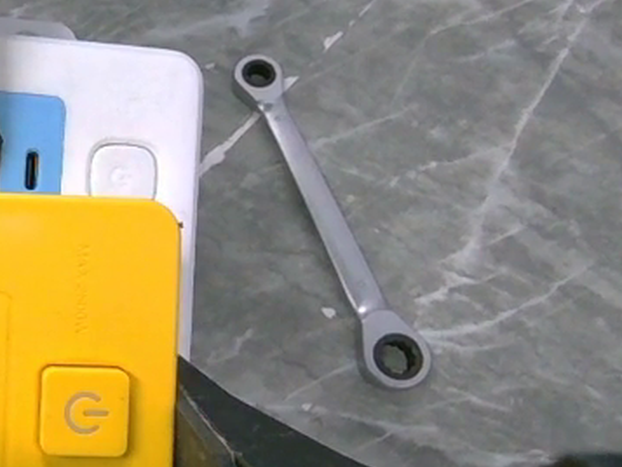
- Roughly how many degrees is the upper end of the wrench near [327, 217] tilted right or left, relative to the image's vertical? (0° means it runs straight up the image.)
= Left by 26°.
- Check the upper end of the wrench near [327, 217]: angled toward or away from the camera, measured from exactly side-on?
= Away from the camera.
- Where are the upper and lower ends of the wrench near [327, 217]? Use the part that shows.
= [248, 56] and [409, 387]
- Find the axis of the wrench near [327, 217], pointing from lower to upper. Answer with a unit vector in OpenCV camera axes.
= x=-0.39, y=-0.88, z=0.27
